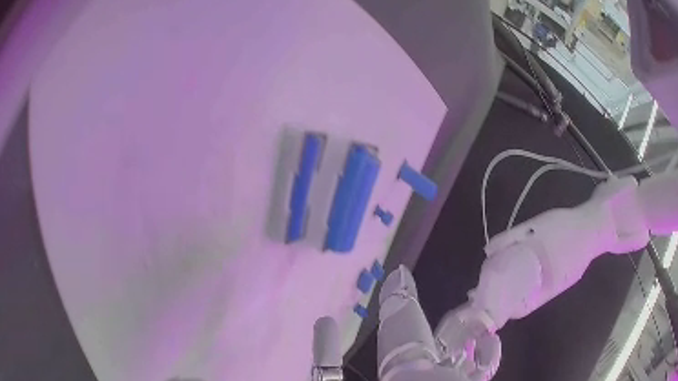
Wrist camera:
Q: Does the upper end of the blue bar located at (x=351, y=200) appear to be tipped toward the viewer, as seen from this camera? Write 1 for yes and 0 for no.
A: 1
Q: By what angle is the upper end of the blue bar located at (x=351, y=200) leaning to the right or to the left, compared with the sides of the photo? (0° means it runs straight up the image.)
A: 16 degrees to the right
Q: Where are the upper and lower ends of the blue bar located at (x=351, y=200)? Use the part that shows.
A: (x=366, y=147) and (x=337, y=252)
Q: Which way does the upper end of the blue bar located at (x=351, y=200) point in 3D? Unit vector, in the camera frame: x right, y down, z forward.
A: x=0.27, y=-0.90, z=-0.34
